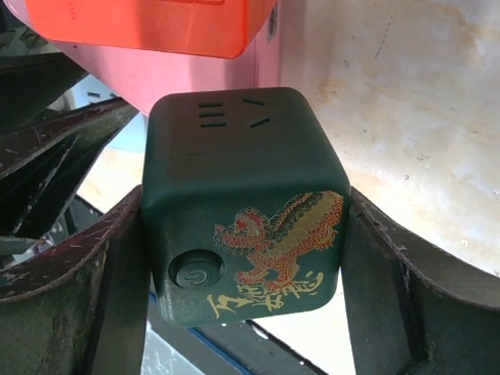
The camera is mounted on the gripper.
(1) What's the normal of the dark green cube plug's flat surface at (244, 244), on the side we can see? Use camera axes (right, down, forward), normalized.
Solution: [0.13, 0.57, -0.81]
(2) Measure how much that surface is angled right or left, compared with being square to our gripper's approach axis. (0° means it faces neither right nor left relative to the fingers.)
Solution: 9° right
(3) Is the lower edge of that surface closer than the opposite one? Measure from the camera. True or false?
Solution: False
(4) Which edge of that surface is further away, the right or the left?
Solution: Right
